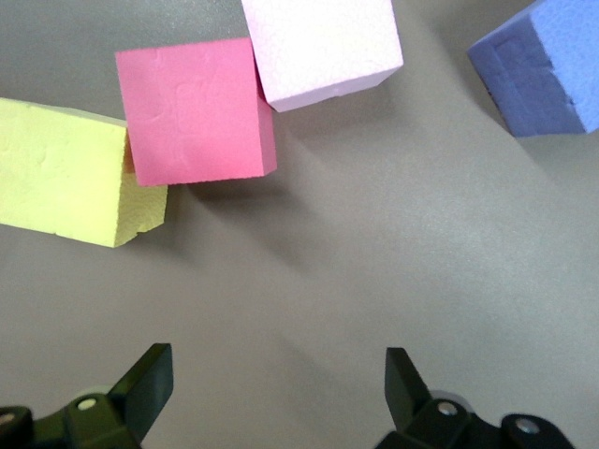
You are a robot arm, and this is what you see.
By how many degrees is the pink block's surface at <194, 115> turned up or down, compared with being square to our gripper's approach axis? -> 7 deg down
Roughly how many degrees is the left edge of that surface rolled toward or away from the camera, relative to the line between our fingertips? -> 1 deg away
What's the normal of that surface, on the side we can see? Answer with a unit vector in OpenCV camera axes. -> (-0.03, 0.20, -0.98)
